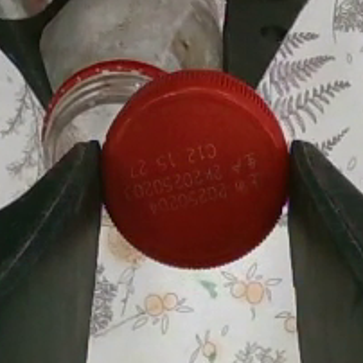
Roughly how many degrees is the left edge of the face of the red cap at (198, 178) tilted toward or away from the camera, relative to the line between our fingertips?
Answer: 2 degrees away.
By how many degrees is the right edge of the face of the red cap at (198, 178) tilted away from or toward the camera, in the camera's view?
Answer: 3 degrees toward.
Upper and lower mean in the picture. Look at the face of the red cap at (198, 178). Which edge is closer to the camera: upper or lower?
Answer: Upper.
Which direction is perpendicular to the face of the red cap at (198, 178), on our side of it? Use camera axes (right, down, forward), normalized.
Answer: (-0.07, 0.39, -0.92)
